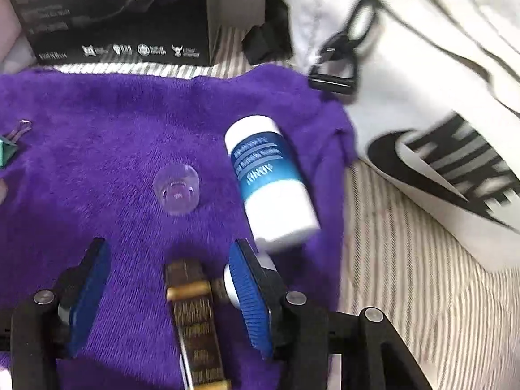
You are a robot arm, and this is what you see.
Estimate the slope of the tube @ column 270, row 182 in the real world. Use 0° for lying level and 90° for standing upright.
2 deg.
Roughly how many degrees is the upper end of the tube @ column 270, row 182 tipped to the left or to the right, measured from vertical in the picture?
20 deg left.
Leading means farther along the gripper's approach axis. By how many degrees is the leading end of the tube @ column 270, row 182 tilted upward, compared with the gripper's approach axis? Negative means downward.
40
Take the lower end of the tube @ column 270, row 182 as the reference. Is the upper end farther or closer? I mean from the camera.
Farther.
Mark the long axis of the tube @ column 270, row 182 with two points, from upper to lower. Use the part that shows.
column 244, row 117 and column 291, row 248
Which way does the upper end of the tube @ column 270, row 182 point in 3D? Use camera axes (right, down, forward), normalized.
x=-0.28, y=-0.85, z=0.45
